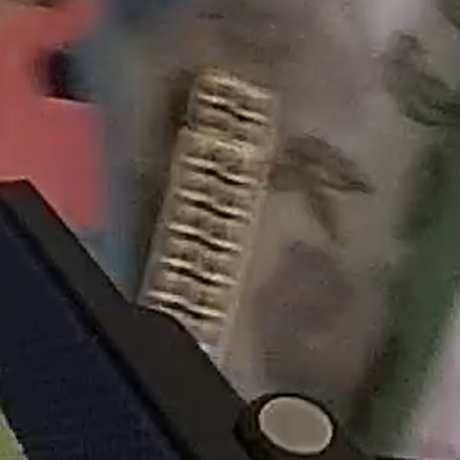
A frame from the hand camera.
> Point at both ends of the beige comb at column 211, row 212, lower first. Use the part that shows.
column 181, row 354 and column 233, row 69
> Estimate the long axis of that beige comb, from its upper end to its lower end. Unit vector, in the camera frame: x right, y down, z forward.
(-0.14, 0.95, -0.28)
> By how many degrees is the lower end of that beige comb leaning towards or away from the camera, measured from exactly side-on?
17° towards
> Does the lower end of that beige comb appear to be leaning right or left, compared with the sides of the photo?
left
